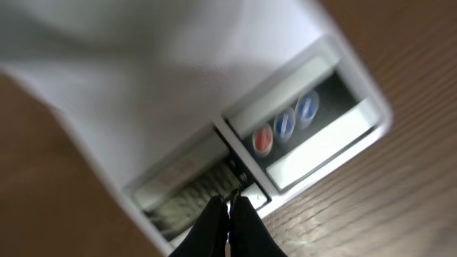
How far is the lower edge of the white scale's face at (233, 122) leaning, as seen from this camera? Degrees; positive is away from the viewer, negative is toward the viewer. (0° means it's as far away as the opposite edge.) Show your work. Normal (right, down, forward): x=-0.05, y=0.11, z=-0.99
Result: 5
